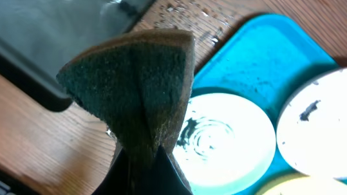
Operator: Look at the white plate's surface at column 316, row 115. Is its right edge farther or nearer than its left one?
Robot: farther
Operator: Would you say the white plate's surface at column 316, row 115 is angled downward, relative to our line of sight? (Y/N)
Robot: Y
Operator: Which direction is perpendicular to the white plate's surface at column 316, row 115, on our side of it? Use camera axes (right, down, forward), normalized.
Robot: [0.07, 0.45, -0.89]
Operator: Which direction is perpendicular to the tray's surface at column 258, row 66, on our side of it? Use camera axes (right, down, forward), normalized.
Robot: [0.10, 0.38, -0.92]
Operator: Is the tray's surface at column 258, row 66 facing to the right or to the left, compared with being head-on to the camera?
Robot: to the right
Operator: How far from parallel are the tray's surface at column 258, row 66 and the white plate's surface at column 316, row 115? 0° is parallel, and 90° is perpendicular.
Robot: 4 degrees
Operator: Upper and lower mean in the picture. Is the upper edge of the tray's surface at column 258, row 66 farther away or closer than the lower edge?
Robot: closer
